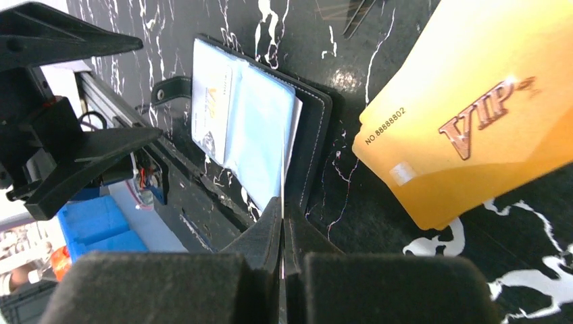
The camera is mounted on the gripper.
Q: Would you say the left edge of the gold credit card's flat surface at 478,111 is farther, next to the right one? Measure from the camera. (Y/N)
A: Y
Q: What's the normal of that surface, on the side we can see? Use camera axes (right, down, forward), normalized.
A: (-0.73, 0.24, -0.64)
